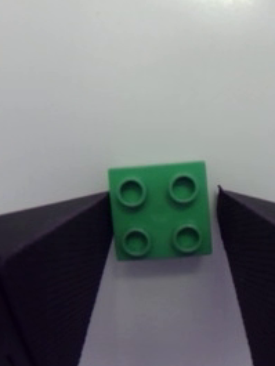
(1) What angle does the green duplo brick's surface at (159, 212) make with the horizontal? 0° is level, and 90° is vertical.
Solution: 3 degrees
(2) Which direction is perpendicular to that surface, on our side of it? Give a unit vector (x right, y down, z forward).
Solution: (-0.10, 0.03, -0.99)
